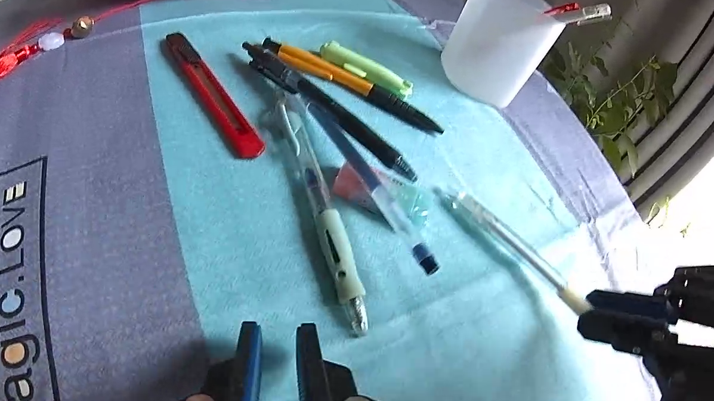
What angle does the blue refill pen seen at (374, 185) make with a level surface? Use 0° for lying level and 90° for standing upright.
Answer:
3°
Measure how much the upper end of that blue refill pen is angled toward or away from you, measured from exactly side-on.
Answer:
26° away from me
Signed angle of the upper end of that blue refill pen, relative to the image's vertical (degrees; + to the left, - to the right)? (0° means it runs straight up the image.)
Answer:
36
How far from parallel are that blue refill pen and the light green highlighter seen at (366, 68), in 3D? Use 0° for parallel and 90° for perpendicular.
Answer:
35°
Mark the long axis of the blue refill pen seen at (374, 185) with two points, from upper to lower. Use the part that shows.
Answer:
(309, 102) and (434, 272)
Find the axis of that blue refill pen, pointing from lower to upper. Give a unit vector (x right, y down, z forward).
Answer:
x=-0.52, y=-0.75, z=0.40
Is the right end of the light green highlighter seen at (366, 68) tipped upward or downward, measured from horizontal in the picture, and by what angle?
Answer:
27° downward
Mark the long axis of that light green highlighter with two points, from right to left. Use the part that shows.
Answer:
(411, 93) and (320, 46)
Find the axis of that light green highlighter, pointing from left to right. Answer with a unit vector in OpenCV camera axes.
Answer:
x=0.86, y=0.50, z=0.02
